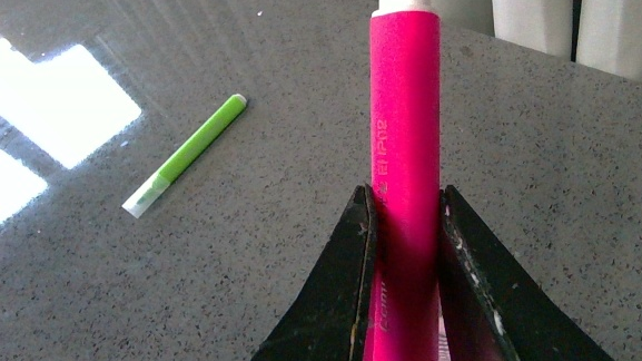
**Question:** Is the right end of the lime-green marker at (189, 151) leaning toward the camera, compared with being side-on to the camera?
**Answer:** no

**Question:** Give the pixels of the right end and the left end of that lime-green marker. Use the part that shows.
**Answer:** (243, 97) and (128, 211)

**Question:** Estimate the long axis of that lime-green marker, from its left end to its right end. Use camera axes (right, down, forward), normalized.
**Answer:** [0.60, -0.75, 0.29]

